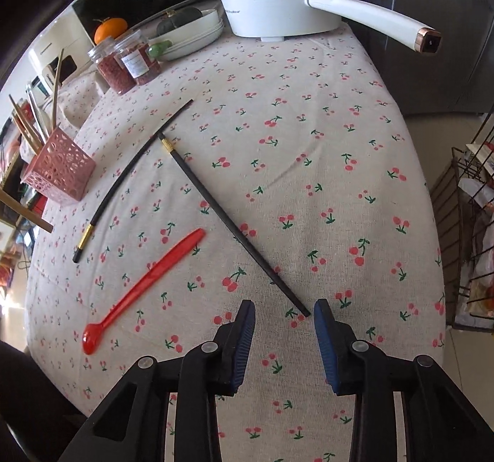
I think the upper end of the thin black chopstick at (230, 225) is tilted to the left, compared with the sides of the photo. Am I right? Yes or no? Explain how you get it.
Ends: upper (158, 132); lower (309, 315)
Result: yes
